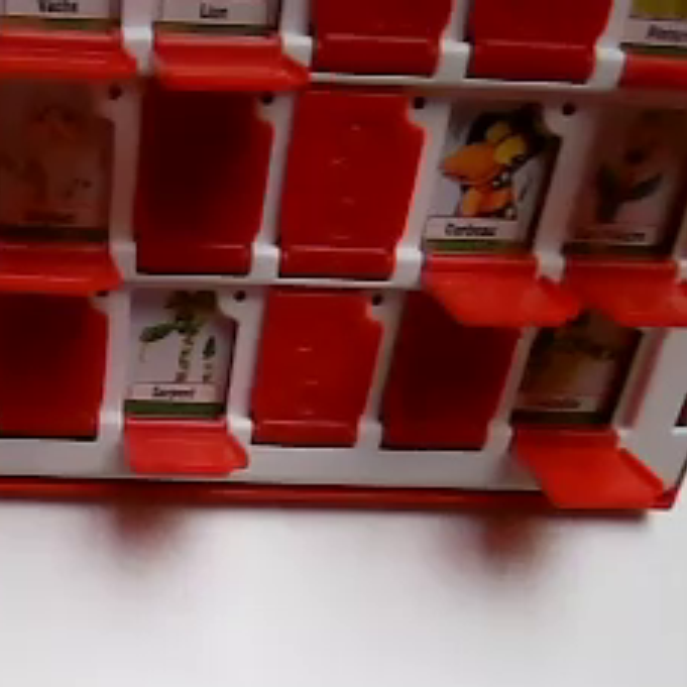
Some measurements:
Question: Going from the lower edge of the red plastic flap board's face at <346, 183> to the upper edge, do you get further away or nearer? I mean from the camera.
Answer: nearer

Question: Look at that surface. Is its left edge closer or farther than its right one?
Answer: closer

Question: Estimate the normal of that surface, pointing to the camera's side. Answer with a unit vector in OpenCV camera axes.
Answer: (0.27, 0.31, -0.91)

